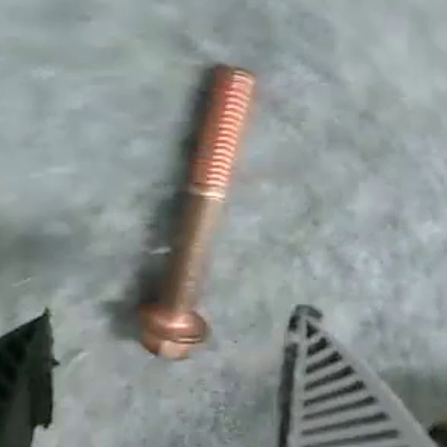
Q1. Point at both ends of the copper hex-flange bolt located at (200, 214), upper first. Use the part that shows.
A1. (240, 68) and (161, 356)

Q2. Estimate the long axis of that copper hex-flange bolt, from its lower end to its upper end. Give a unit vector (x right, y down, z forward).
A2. x=0.25, y=-0.90, z=-0.36

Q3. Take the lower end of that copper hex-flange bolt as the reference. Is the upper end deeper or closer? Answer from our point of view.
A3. closer

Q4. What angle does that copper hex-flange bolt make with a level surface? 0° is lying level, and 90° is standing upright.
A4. 1°

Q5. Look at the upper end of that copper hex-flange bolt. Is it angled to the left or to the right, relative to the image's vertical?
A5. to the right

